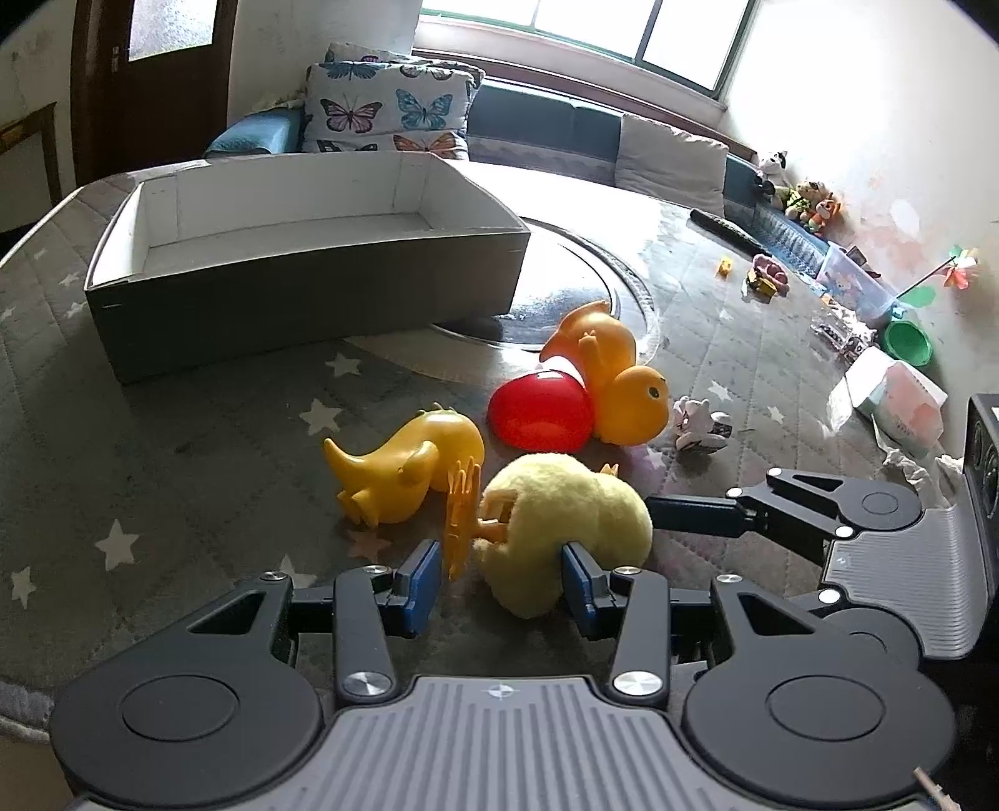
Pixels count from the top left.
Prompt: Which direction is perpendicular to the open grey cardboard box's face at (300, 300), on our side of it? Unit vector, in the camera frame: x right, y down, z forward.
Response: [0.45, 0.74, -0.50]

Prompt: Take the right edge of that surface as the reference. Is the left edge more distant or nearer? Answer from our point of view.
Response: nearer

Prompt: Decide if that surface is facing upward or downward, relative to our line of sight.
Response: down

